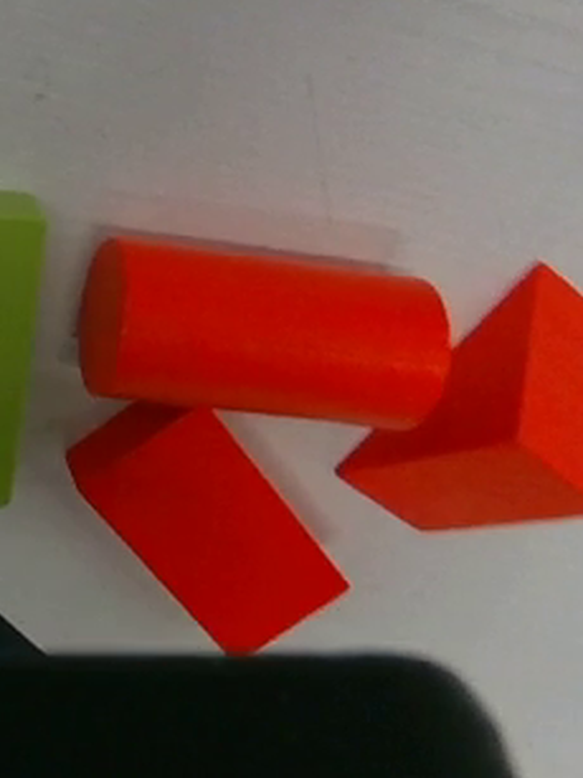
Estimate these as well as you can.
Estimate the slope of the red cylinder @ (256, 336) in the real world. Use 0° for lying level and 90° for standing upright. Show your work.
Ends: left (81, 313); right (449, 362)
Axis, right to left (right, down, forward): (-0.88, -0.12, -0.46)
Up: (0.37, 0.44, -0.82)
Result: 0 degrees
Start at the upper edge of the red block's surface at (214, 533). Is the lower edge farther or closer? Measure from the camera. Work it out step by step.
Normal (right, down, forward): (0.38, 0.42, -0.82)
Result: farther
